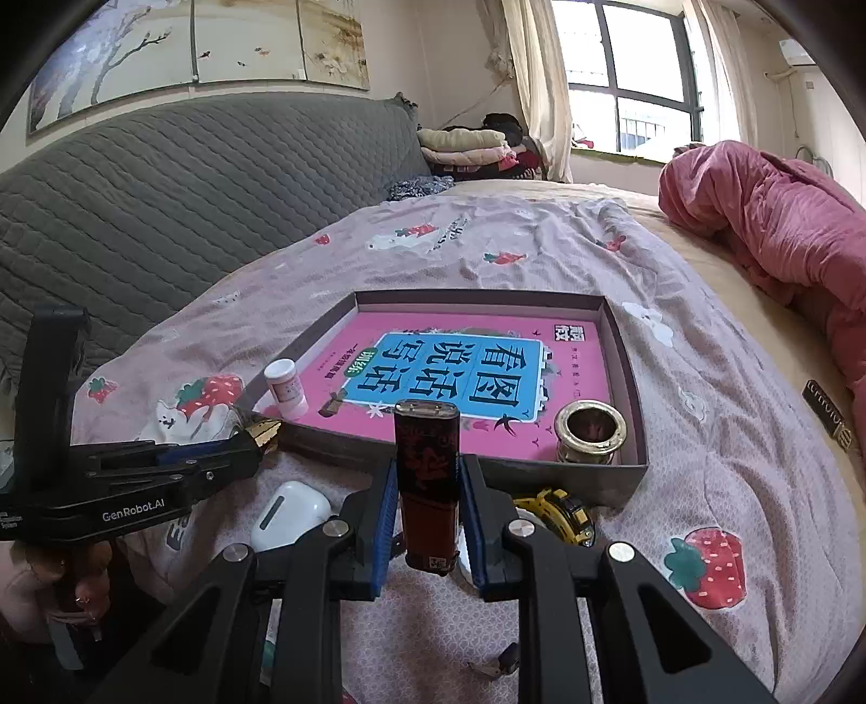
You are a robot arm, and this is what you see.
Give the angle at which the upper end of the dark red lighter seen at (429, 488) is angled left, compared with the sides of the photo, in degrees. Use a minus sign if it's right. 2
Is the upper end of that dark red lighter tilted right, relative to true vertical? yes
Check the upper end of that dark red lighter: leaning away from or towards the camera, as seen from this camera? towards the camera
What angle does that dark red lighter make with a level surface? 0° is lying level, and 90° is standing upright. 61°
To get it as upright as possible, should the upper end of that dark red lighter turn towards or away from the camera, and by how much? turn it towards the camera by 28°
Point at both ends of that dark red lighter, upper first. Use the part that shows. (426, 398) and (431, 576)
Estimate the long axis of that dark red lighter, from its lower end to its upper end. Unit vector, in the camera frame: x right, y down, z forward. (-0.02, -0.99, -0.11)
